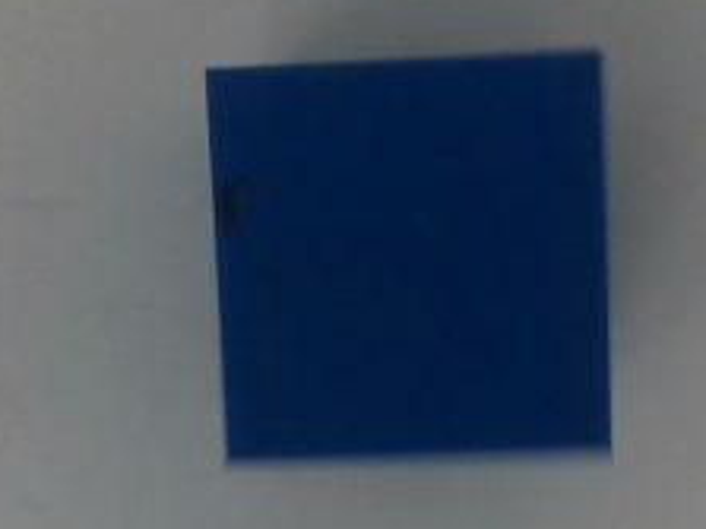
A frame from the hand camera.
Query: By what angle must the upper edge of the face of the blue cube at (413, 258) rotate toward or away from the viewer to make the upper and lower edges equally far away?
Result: Turn it away from the viewer by 1°.
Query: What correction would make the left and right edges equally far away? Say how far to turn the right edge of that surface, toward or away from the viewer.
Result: 0°.
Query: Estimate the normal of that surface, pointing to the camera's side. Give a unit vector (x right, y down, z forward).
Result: [-0.03, 0.02, -1.00]
